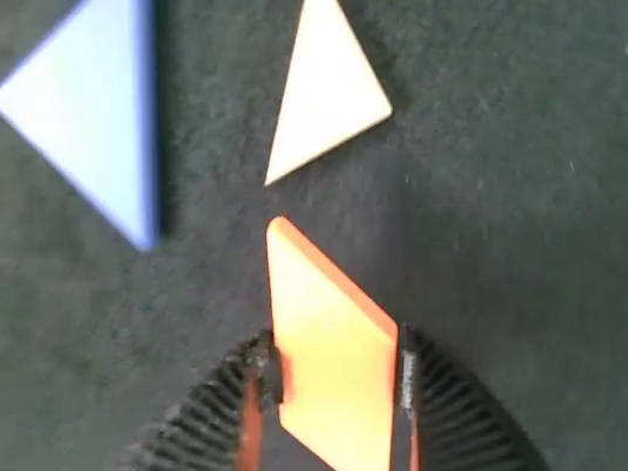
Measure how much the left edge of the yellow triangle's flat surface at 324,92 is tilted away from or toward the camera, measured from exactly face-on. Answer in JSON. {"direction": "away", "degrees": 3}
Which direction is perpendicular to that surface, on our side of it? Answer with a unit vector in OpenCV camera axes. (-0.07, 0.37, -0.93)
